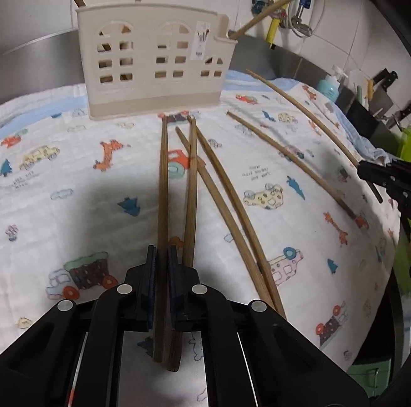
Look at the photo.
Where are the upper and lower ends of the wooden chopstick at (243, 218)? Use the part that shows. (190, 121) and (282, 320)
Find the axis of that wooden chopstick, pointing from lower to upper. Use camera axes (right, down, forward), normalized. (-0.35, -0.83, 0.42)
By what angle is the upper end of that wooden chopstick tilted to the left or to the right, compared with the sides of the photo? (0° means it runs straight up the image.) 25 degrees to the left
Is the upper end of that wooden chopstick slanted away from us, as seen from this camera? yes
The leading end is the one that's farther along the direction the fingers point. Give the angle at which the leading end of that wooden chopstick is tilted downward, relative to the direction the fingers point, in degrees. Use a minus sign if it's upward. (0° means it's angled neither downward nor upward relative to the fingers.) -44
